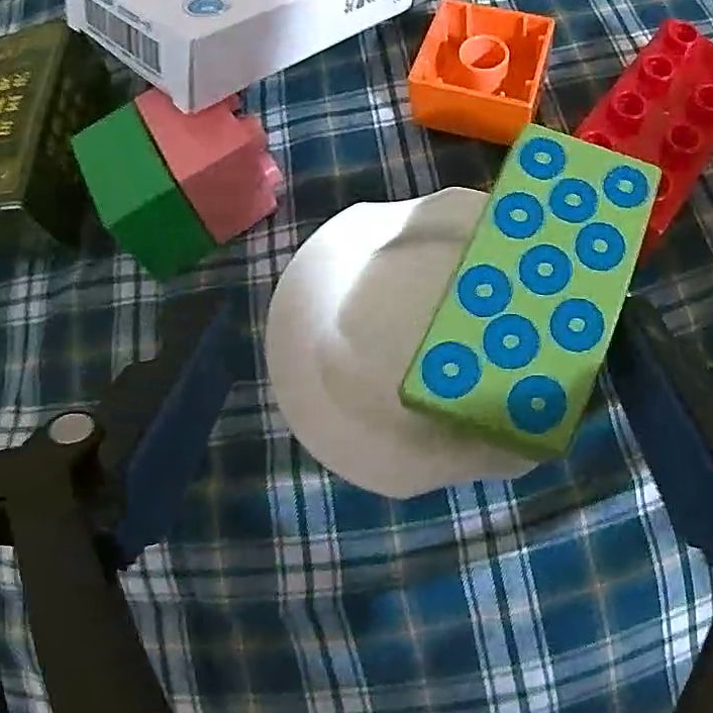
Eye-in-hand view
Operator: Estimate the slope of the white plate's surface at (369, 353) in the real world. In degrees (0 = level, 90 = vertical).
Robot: 2°
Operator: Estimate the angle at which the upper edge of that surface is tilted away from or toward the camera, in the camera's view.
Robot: Away by 15°
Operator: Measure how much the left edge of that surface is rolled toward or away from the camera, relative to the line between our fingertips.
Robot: Away by 6°
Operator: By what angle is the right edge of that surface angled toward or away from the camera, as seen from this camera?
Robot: Toward by 10°
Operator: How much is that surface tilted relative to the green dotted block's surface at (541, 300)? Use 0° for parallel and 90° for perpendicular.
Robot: 2°
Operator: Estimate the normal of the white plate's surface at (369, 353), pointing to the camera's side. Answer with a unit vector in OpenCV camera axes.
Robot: x=-0.18, y=-0.25, z=-0.95
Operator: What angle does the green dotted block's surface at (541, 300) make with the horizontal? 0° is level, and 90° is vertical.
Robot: 1°
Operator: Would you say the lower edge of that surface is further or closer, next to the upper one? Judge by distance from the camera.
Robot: Closer
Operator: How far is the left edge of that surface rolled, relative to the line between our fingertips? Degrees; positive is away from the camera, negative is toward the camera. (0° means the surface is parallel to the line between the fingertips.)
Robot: 4
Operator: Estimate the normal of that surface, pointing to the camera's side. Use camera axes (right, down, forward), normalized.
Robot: x=-0.14, y=-0.25, z=-0.96
